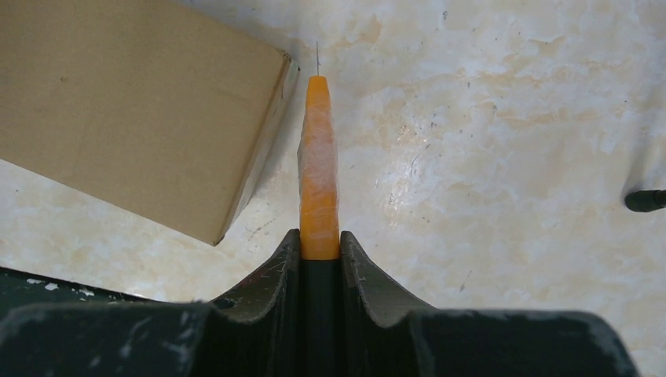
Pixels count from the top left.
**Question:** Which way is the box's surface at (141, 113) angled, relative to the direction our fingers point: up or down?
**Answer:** Up.

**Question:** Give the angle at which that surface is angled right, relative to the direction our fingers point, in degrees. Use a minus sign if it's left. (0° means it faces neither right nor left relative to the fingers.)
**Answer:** -1

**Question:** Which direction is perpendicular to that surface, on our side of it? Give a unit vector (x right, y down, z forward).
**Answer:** (0.00, 0.22, -0.97)

